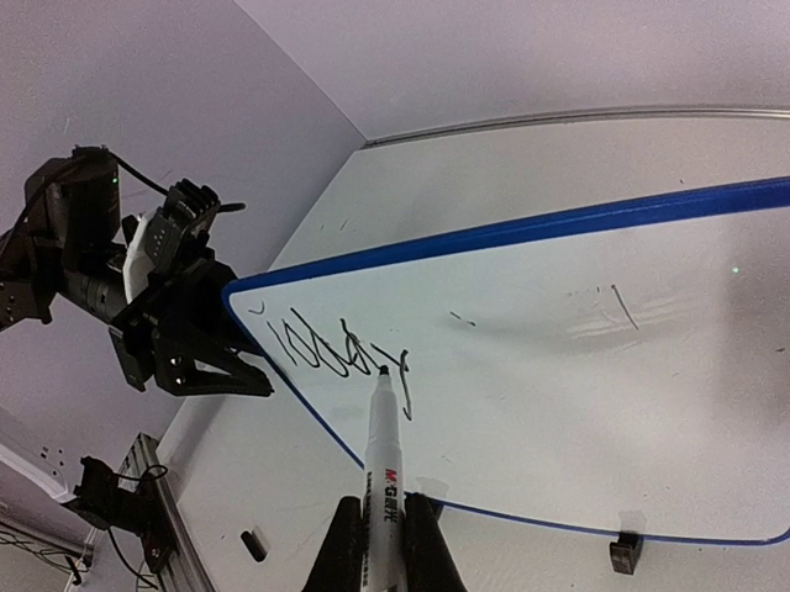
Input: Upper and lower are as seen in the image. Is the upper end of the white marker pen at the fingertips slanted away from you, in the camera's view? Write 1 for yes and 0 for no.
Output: 1
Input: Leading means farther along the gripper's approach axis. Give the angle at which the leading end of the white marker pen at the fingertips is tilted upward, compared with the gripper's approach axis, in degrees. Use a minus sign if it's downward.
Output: -1
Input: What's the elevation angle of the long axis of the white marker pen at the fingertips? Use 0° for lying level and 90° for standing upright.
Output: 18°.
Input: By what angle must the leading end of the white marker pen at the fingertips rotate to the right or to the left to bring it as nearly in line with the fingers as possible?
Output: Turn it 1° left.
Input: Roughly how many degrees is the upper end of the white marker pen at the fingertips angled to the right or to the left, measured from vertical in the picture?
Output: 1° right.
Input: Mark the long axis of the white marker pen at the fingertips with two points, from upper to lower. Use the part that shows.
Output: (385, 366) and (382, 591)
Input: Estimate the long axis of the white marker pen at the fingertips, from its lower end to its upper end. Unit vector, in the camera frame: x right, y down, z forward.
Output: (-0.01, -0.42, 0.91)
